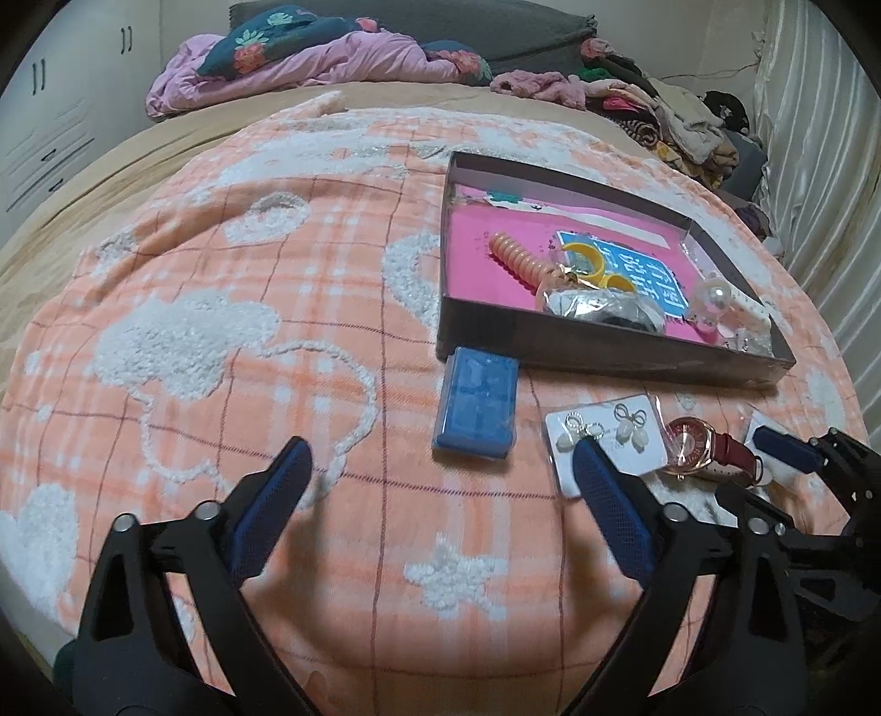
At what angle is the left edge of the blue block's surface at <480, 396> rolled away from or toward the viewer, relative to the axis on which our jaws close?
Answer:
toward by 8 deg
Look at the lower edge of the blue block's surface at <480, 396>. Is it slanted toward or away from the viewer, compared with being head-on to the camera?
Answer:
toward
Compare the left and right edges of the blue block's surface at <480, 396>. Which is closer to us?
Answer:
left
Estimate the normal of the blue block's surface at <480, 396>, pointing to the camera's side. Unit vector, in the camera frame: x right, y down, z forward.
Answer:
(0.16, -0.49, -0.86)
